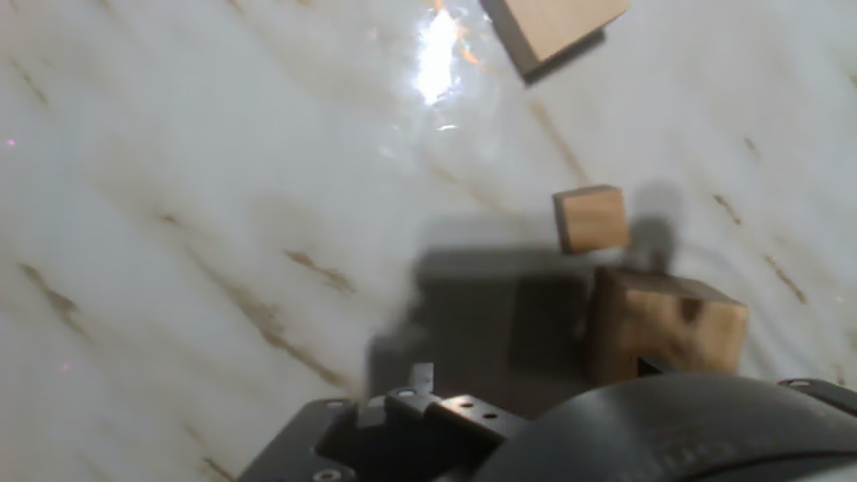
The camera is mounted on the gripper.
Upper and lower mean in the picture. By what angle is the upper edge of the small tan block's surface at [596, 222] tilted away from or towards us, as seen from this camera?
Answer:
5° towards
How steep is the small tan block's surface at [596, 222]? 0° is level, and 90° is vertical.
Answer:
3°
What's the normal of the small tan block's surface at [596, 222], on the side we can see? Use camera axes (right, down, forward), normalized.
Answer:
x=-0.05, y=0.11, z=-0.99
